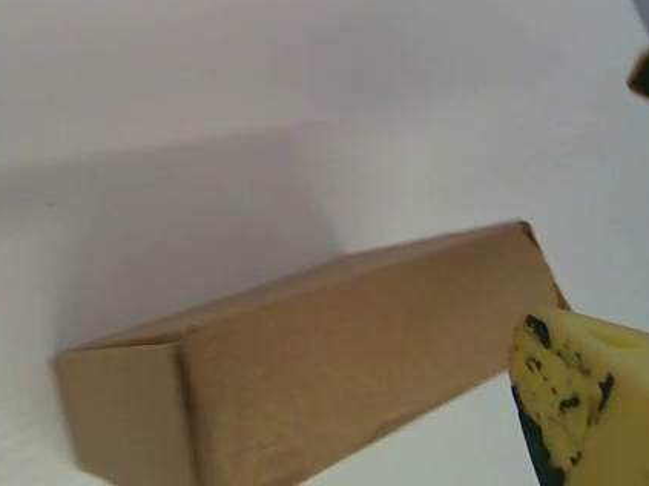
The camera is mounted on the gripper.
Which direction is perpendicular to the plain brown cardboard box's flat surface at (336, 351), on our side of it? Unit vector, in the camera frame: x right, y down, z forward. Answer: x=0.65, y=-0.16, z=-0.74
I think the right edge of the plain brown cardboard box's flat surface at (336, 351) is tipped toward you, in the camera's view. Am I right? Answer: nope
